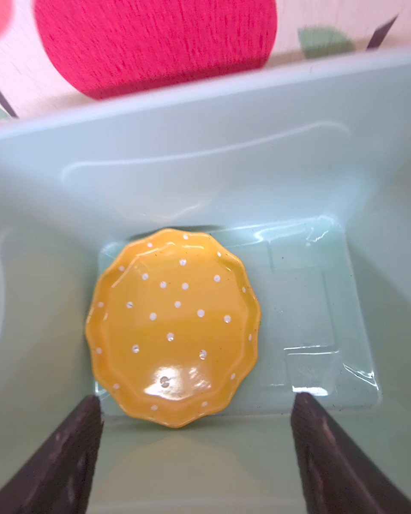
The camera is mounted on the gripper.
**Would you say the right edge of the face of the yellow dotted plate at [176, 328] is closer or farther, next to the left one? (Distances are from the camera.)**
Closer.

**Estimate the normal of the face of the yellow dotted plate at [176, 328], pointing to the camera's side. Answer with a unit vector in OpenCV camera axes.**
[-0.08, -0.28, -0.96]

